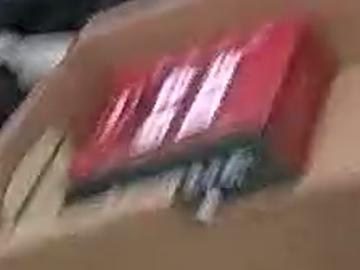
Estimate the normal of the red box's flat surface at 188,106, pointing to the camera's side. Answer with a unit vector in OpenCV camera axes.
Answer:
(-0.46, -0.78, -0.43)
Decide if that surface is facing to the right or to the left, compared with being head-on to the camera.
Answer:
left
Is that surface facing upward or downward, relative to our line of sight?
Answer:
up
